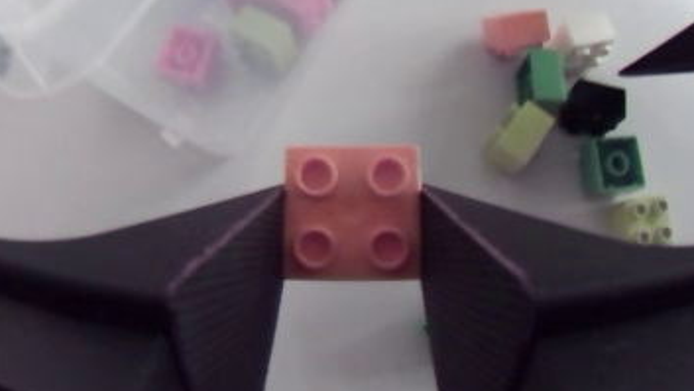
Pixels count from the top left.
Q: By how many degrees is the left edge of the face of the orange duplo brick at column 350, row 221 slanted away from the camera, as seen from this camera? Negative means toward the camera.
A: 2
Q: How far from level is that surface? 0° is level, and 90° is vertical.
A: 10 deg.
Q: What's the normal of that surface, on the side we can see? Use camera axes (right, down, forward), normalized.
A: x=-0.05, y=-0.03, z=-1.00
